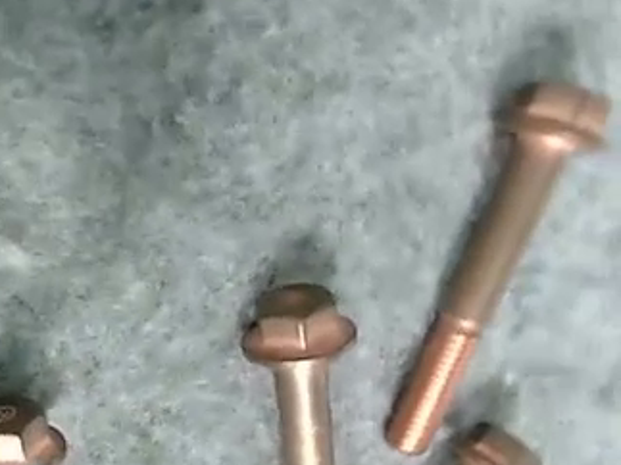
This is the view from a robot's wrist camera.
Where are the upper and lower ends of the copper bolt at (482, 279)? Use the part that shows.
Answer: (569, 85) and (402, 451)
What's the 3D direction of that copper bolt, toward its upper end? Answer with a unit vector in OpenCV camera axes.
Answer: [0.32, -0.94, -0.06]
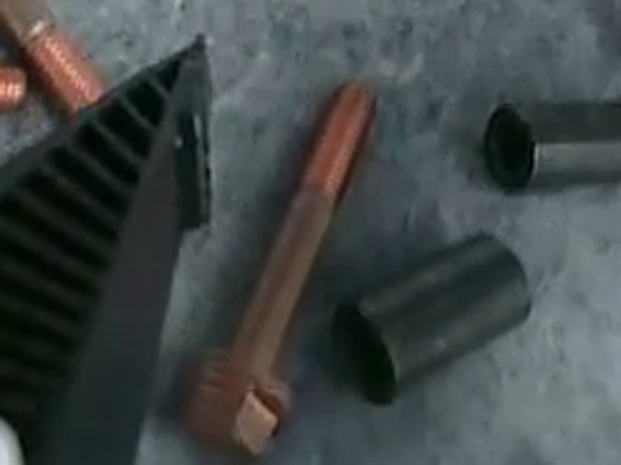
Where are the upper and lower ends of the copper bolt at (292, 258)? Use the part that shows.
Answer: (359, 84) and (219, 450)
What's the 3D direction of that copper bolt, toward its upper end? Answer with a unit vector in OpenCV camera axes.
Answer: [0.31, -0.79, 0.53]
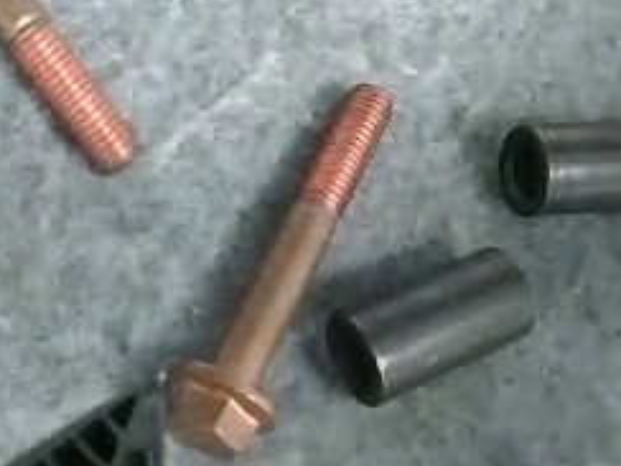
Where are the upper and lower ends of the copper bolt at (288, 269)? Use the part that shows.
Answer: (380, 90) and (196, 449)
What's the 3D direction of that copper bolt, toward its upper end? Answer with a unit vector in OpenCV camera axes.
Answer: [0.40, -0.78, 0.48]
